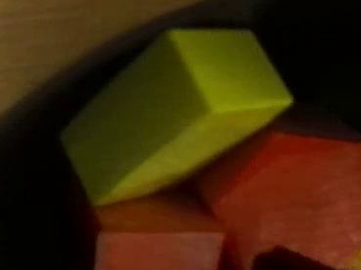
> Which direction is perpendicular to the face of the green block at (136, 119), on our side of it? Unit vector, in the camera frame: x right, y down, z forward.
x=-0.65, y=-0.05, z=-0.76
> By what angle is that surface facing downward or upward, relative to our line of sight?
5° up
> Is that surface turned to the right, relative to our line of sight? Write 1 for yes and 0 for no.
0
